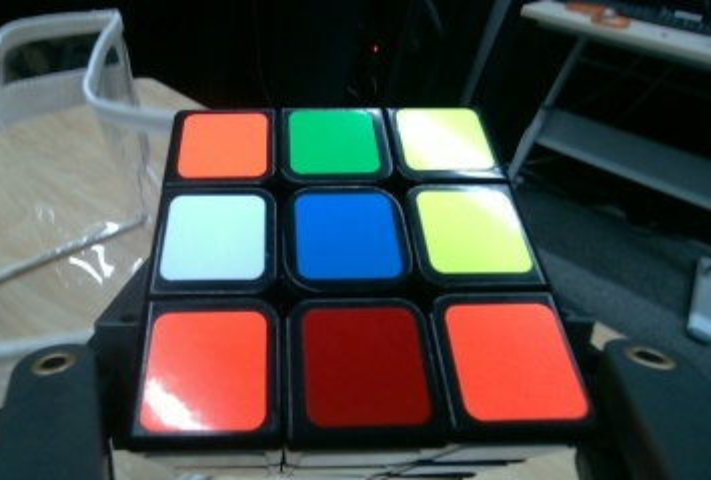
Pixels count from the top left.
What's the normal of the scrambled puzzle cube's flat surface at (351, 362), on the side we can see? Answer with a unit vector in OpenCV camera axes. x=0.13, y=-0.53, z=-0.84
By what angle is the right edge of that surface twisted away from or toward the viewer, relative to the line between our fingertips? toward the viewer by 1 degree
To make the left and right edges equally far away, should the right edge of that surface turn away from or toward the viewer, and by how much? turn it toward the viewer by 8 degrees
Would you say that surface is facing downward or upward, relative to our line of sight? upward
